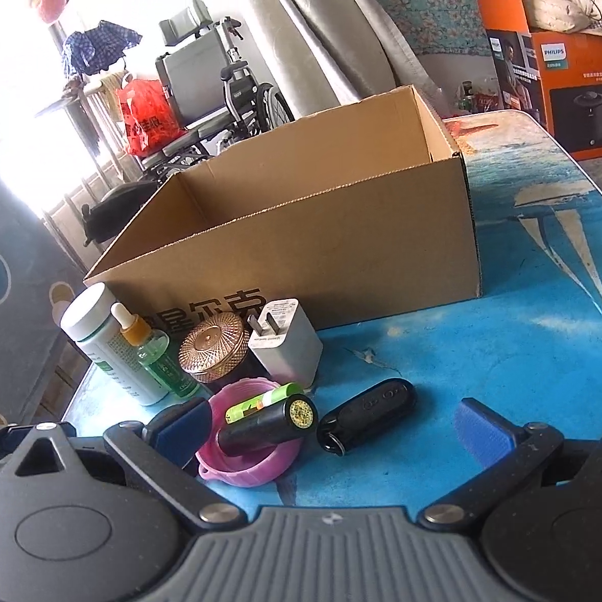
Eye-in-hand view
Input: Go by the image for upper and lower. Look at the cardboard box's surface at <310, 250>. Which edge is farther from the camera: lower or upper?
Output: the lower edge
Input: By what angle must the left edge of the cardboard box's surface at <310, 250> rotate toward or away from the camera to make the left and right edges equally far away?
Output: turn it 8° toward the camera
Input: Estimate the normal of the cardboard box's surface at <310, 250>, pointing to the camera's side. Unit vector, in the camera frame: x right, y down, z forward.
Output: (-0.12, 0.69, -0.71)
